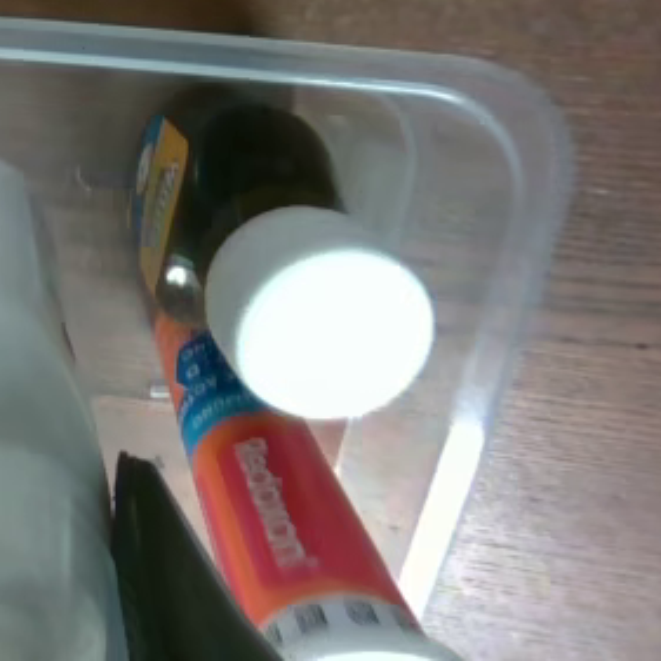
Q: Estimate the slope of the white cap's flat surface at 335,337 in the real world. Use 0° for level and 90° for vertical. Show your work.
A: Normal (right, down, forward): (0.29, 0.41, -0.87)
Up: (0.28, 0.42, -0.86)
Result: 1 deg
